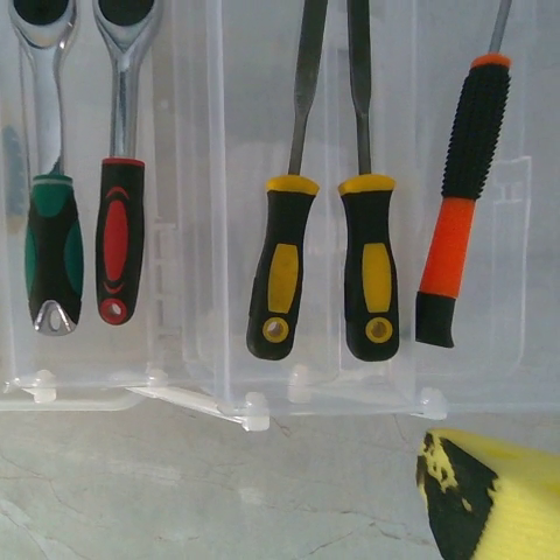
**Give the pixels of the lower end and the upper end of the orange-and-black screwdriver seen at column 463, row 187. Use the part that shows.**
column 427, row 343 and column 507, row 0

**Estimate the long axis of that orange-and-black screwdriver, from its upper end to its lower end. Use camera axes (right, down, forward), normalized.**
[-0.19, 0.98, 0.04]

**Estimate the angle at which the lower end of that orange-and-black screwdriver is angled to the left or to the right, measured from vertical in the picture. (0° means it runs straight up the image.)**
13 deg to the left

